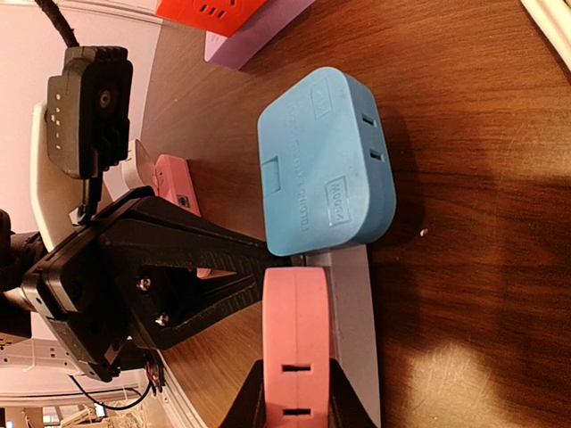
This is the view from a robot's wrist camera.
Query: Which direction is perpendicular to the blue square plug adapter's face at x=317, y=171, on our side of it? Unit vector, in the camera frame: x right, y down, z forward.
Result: (-0.77, -0.06, -0.64)
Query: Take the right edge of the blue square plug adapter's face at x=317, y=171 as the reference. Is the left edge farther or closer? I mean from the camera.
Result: Farther.
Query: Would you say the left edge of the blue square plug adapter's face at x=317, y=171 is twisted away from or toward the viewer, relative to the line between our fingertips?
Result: Away from the viewer.
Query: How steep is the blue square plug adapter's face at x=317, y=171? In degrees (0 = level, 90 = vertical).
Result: 3°.
